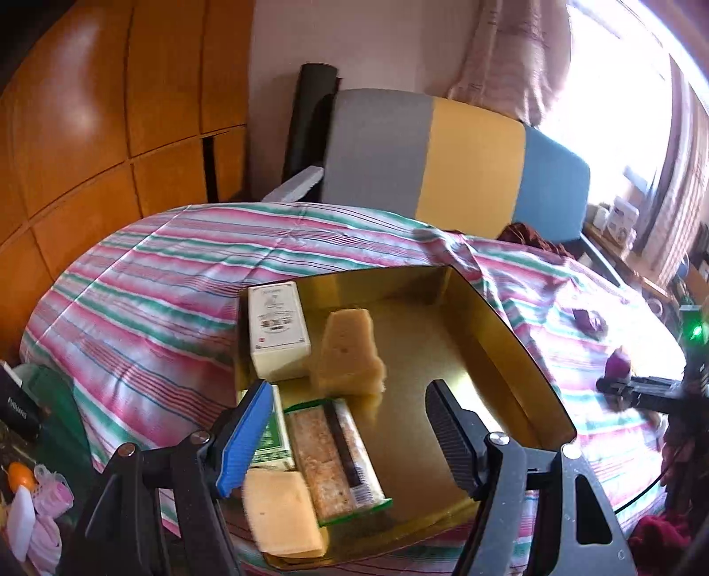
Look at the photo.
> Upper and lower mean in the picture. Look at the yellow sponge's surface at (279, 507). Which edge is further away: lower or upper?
The upper edge.
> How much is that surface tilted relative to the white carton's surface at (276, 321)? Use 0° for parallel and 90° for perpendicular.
10°.
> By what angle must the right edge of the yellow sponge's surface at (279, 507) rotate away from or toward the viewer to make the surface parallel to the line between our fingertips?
Turn it toward the viewer by 11°.
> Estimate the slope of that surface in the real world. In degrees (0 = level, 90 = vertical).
11°.
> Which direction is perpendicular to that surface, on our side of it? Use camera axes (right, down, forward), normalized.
x=0.22, y=-0.83, z=-0.50
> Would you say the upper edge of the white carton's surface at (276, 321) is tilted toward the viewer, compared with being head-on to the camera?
No.
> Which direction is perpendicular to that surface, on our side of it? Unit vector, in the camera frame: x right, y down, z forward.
x=0.09, y=-0.79, z=-0.61
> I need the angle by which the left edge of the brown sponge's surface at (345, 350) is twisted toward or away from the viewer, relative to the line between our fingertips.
Away from the viewer by 5°.
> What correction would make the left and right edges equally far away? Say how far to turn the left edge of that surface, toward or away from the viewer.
Turn it toward the viewer by 5°.
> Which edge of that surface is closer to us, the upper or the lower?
The lower edge.
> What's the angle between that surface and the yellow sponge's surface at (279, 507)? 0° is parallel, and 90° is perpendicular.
21°.
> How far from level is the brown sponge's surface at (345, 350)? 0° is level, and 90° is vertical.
10°.
